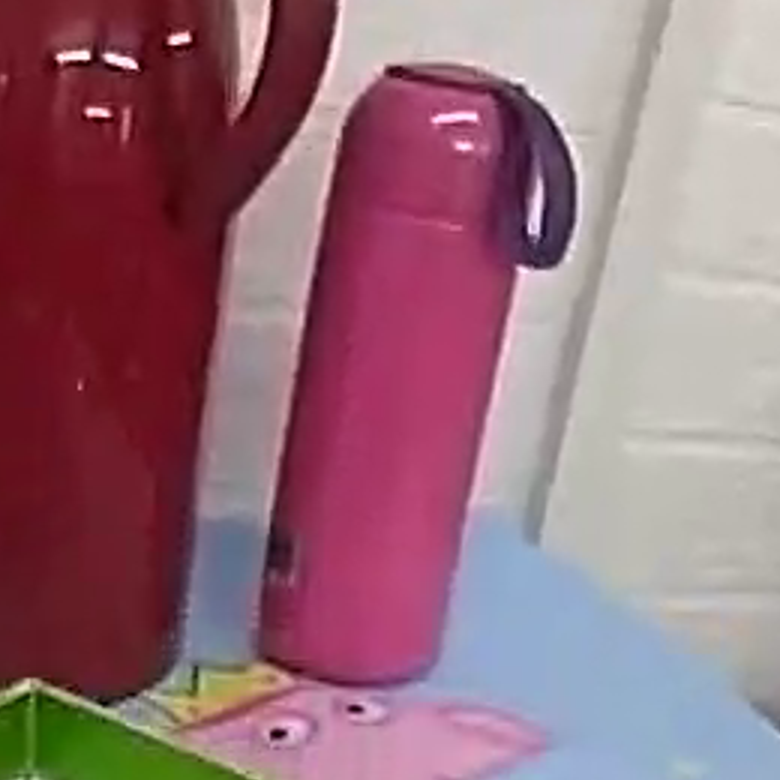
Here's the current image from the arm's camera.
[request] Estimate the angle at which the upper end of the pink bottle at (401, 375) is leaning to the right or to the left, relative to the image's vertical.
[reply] to the right by 13°
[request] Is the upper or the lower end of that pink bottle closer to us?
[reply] the upper end
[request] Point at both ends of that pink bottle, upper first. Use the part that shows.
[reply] (476, 70) and (335, 683)
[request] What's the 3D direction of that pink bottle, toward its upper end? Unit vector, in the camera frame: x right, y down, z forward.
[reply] x=0.19, y=-0.94, z=-0.29
